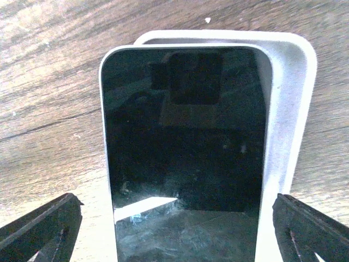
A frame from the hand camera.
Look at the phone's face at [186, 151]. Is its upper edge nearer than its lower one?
Yes.

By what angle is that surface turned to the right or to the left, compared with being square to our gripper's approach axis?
3 degrees left.

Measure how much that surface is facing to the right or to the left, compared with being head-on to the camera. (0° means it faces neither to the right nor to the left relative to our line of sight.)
1 degree left.

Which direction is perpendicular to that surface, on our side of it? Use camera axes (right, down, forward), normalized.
[-0.06, 0.27, -0.96]

